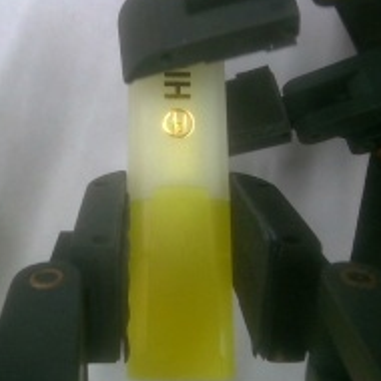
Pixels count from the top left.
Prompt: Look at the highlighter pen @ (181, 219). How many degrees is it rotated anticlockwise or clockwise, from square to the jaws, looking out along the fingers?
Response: anticlockwise by 1 degree

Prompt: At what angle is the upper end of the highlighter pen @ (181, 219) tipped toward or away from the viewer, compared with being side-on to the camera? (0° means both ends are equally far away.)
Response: away by 8 degrees

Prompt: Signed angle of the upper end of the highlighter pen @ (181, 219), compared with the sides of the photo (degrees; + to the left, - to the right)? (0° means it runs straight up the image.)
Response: 2

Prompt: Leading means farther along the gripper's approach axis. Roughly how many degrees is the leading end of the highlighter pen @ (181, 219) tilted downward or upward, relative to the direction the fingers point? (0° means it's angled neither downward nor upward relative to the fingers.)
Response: up by 60 degrees

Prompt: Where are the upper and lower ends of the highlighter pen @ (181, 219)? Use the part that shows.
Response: (176, 66) and (186, 380)

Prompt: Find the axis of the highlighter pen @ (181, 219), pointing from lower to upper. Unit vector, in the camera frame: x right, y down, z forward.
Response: [-0.03, -0.98, 0.19]

